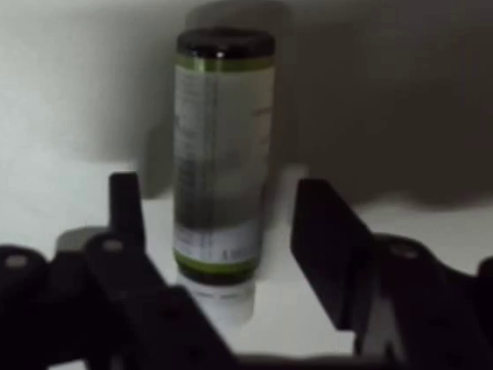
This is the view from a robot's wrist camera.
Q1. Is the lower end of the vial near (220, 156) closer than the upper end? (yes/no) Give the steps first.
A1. Ends: lower (215, 286); upper (226, 27)
Axis, upper to lower (right, down, forward): [-0.06, 0.91, 0.40]
Result: no

